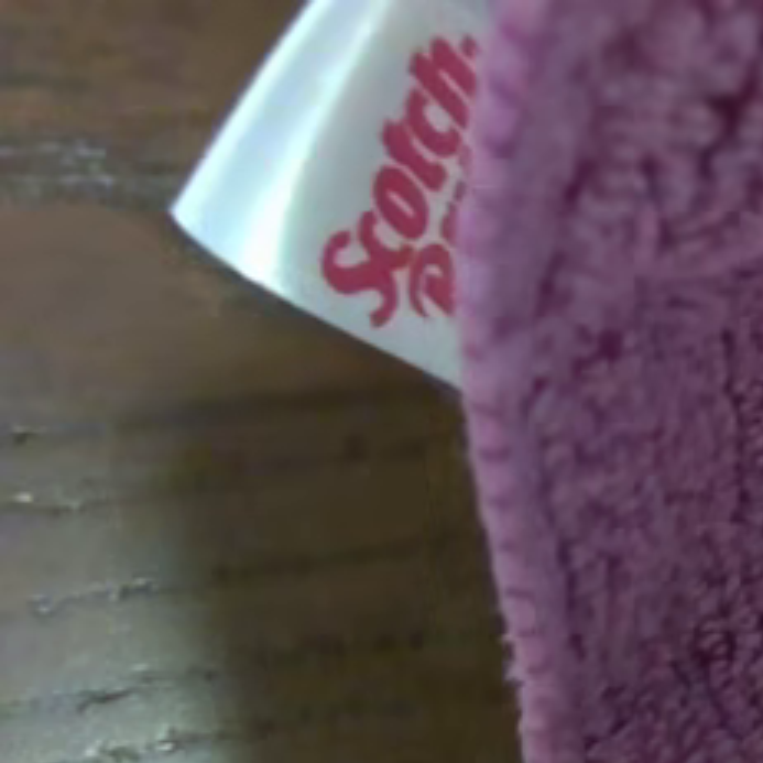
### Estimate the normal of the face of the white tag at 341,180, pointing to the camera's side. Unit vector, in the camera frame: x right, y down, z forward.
(-0.25, 0.08, -0.96)

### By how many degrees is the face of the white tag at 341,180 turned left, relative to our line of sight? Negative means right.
16

